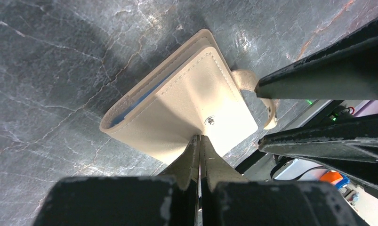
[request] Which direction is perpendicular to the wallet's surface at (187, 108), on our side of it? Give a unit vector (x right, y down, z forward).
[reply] (0.40, 0.62, -0.68)
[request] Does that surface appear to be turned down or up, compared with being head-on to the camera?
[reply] down
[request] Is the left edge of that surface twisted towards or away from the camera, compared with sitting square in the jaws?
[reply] towards the camera
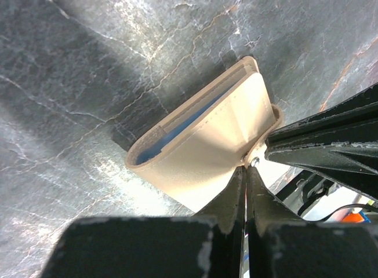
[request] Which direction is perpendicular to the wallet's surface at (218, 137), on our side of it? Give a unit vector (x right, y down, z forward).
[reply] (0.41, 0.49, -0.77)
